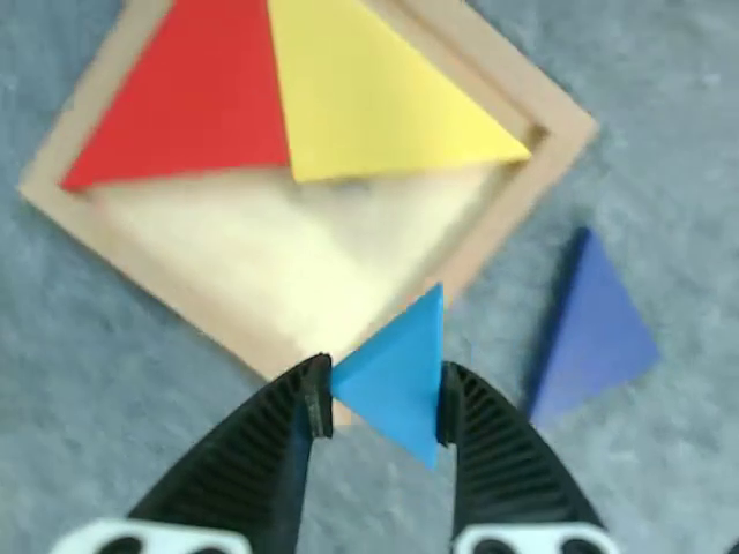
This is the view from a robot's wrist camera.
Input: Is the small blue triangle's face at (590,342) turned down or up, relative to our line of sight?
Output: Down
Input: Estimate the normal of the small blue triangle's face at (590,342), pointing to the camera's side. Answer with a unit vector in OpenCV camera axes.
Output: [-0.04, 0.20, -0.98]
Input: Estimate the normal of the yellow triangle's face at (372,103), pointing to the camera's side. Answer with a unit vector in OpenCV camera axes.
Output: [-0.04, 0.18, -0.98]
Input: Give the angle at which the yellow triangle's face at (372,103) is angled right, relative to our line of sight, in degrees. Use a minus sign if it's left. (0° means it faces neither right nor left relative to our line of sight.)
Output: -2
